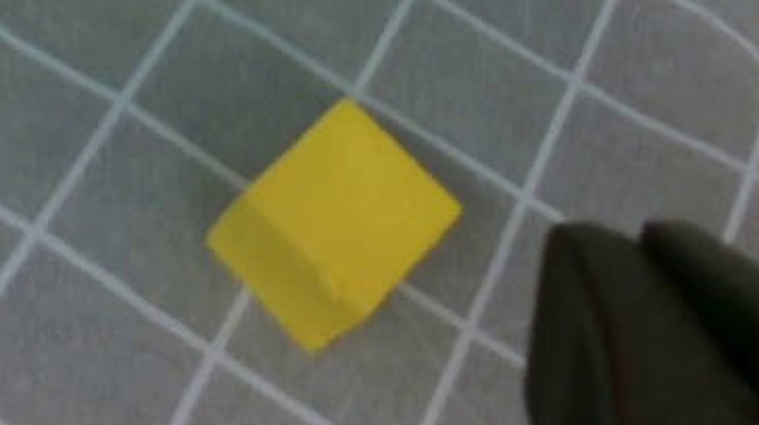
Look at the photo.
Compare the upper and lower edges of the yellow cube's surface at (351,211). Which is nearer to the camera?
lower
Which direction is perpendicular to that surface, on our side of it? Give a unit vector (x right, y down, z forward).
(0.37, -0.32, -0.87)
